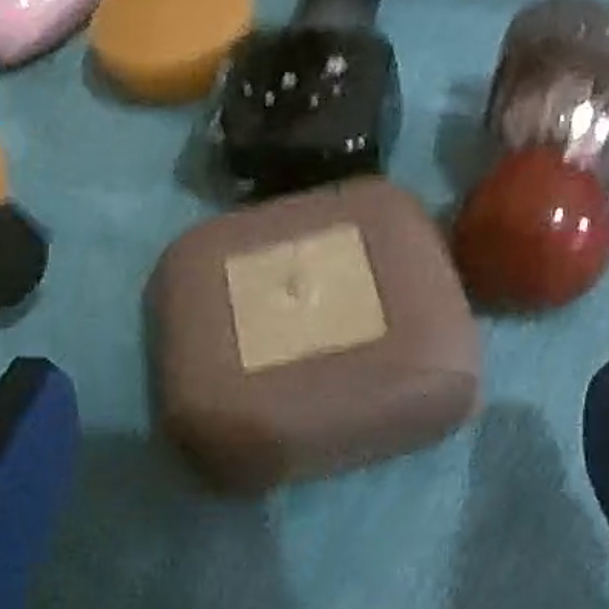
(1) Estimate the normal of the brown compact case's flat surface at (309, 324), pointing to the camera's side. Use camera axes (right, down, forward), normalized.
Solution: [-0.18, -0.56, -0.81]
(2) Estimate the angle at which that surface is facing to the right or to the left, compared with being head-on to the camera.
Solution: 12° left
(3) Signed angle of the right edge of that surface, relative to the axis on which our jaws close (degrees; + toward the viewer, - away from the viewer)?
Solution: 10
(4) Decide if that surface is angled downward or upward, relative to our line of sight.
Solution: up
